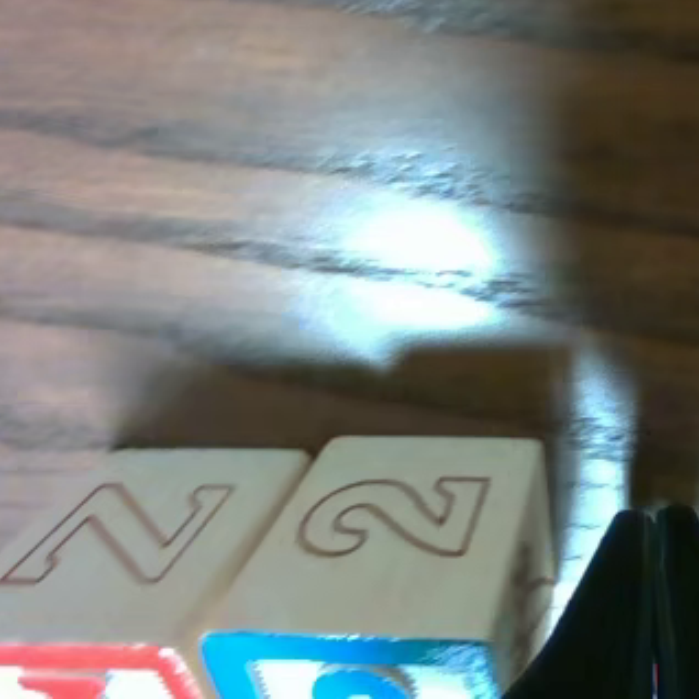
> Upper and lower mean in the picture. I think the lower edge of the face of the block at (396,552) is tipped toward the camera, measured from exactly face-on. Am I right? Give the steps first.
Normal (right, down, forward): x=-0.23, y=-0.79, z=-0.56
Result: yes
